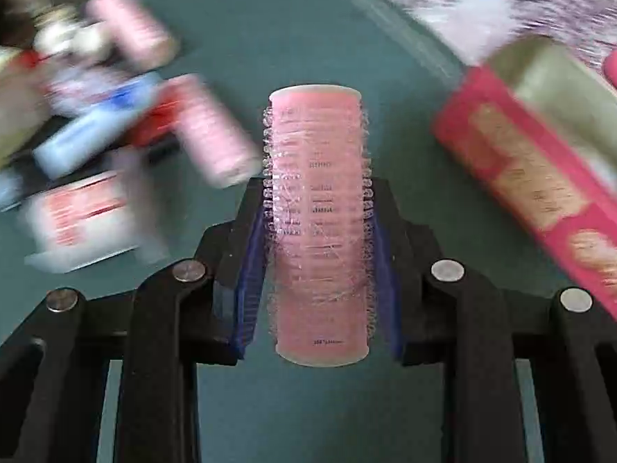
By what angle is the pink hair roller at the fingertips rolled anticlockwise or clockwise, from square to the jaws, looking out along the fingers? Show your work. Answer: Ends: upper (314,84); lower (328,367)
Axis, lower to upper (right, down, forward): [-0.05, -0.99, -0.11]
Fingers: [0.01, -0.60, 0.80]
Result: 3° anticlockwise.
